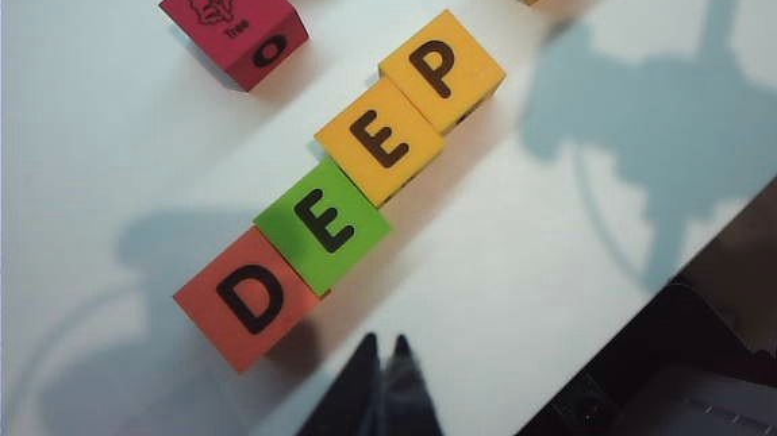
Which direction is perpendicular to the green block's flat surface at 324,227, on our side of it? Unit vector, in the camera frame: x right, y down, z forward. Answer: x=-0.01, y=-0.03, z=-1.00
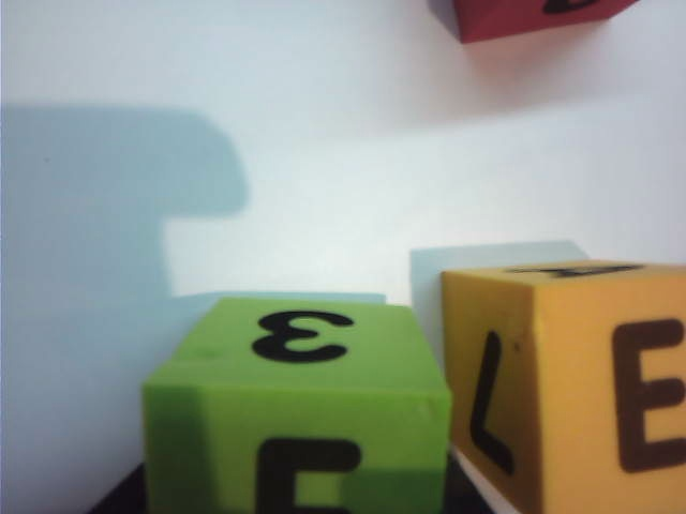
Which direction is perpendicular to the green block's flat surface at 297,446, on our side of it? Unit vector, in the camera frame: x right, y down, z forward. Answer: x=0.03, y=0.17, z=-0.98
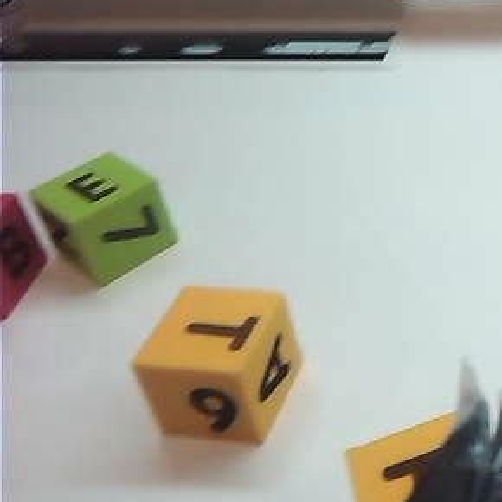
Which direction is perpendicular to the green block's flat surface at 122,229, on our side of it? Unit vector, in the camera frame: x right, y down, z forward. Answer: x=0.59, y=0.39, z=-0.70
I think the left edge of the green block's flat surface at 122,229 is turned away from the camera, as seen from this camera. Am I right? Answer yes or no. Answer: No.
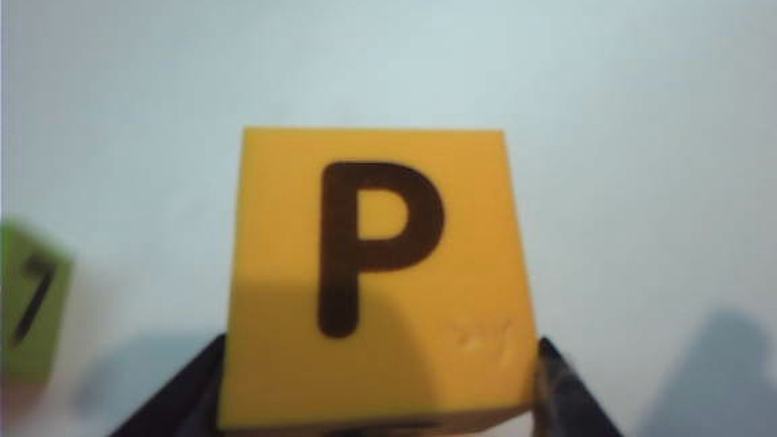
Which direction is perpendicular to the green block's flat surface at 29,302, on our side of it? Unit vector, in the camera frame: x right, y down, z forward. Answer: x=1.00, y=-0.05, z=0.04
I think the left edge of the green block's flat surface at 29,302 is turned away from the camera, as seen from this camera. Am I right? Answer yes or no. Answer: No.
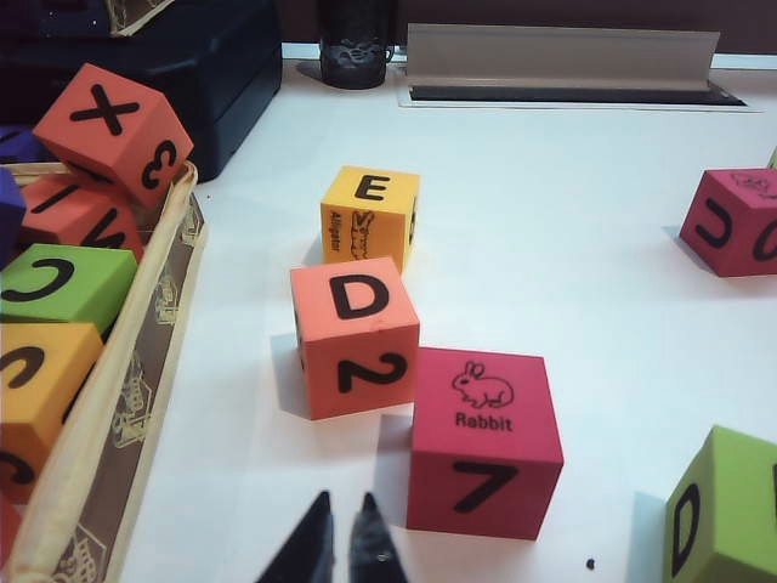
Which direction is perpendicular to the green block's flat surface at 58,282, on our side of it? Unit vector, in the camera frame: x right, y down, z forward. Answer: x=0.02, y=-0.78, z=-0.63
